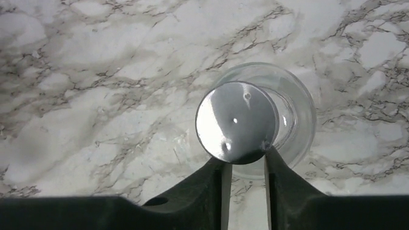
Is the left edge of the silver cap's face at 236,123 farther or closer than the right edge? farther
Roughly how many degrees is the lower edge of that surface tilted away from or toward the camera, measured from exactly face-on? away from the camera by 2°
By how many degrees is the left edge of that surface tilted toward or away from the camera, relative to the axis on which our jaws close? away from the camera by 4°
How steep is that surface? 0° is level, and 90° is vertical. 2°
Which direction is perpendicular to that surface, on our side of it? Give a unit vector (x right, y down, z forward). (-0.28, 0.01, -0.96)
